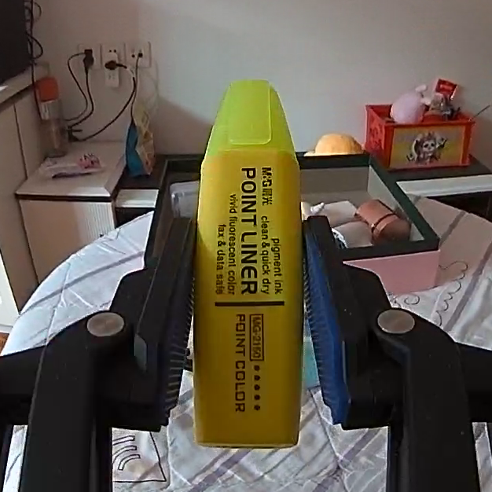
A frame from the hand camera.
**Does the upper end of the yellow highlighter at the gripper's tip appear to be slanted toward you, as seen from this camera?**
No.

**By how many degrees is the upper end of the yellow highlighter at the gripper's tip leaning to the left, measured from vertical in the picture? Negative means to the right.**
-1

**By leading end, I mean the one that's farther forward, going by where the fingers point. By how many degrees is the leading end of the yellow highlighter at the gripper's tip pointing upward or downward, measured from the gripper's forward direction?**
41° upward.

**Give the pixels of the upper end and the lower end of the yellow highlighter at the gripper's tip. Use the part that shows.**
(249, 80) and (244, 446)

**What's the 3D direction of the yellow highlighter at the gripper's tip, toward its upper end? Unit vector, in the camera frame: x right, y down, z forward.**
[0.01, -0.96, 0.29]

